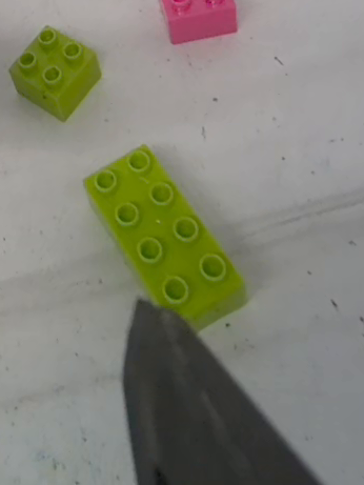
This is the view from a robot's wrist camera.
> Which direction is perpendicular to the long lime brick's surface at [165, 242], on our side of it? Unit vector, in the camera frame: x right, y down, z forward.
x=-0.03, y=-0.41, z=-0.91
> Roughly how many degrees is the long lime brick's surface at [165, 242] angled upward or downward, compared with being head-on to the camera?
24 deg up
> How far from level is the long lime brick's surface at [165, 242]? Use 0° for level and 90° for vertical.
1 deg
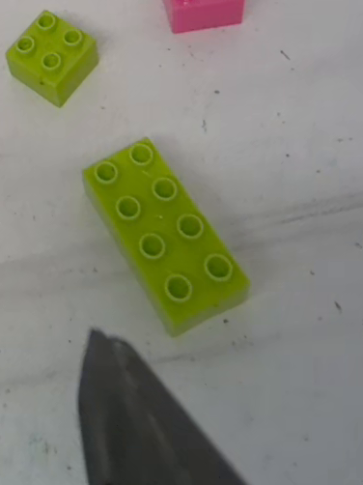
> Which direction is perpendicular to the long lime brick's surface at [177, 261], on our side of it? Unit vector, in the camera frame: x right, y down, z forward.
x=0.06, y=-0.33, z=-0.94
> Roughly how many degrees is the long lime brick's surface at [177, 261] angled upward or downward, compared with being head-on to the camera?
18 deg up
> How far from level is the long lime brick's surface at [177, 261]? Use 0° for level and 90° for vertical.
2 deg
